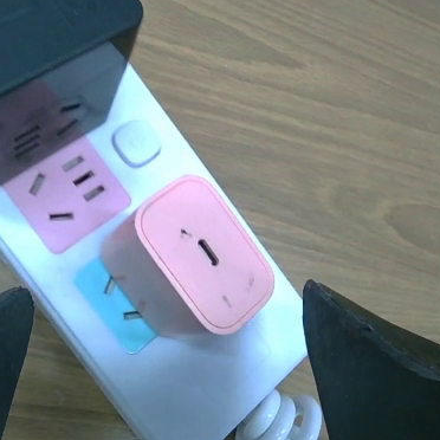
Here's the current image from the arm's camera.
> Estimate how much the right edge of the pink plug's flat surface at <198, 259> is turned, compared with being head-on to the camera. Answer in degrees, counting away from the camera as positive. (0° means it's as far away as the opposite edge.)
21
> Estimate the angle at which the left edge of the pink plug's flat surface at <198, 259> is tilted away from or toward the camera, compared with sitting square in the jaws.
19° toward the camera
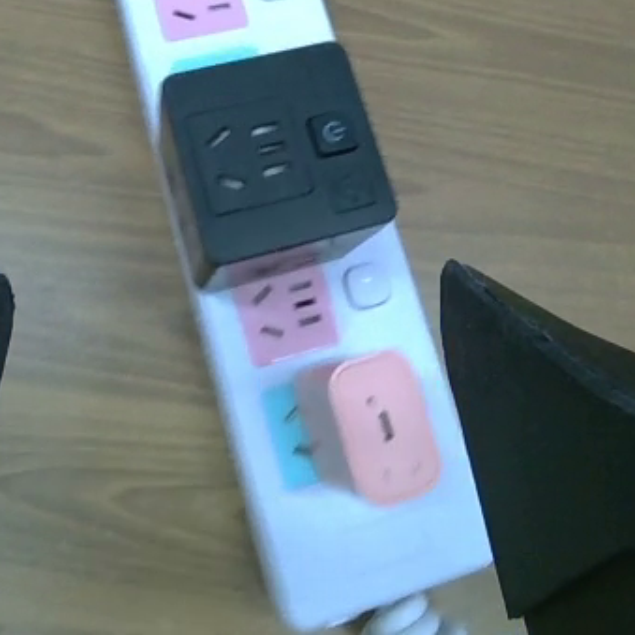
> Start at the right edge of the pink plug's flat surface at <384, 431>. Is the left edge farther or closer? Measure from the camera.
Closer
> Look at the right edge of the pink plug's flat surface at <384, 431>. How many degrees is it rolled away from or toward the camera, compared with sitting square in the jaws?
10° away from the camera
